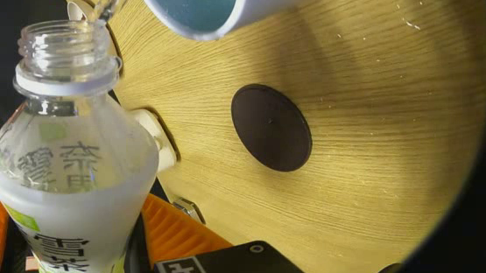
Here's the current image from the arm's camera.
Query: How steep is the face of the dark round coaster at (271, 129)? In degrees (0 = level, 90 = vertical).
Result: 0°.
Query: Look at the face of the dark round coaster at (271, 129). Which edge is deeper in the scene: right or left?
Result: Left.
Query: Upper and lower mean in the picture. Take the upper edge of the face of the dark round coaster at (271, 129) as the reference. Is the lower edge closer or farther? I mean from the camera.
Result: Farther.
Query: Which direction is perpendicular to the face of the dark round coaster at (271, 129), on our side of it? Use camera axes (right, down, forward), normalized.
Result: (-0.71, 0.49, -0.50)
